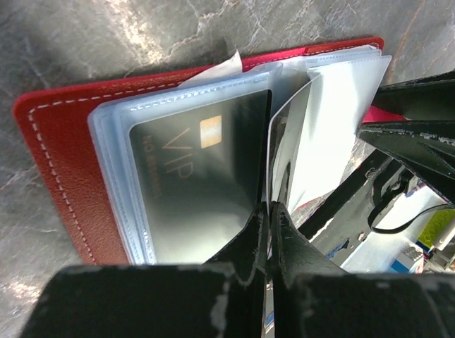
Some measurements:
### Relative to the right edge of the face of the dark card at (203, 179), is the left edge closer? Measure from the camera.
Yes

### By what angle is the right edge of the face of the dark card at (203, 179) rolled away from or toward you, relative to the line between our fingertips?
42 deg away

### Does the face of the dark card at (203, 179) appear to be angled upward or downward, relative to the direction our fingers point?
Up

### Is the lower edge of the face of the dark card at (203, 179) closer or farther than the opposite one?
Farther

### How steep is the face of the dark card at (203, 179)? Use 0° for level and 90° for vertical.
3 deg

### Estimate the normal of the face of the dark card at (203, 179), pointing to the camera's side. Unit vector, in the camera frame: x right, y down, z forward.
(0.59, 0.48, -0.65)

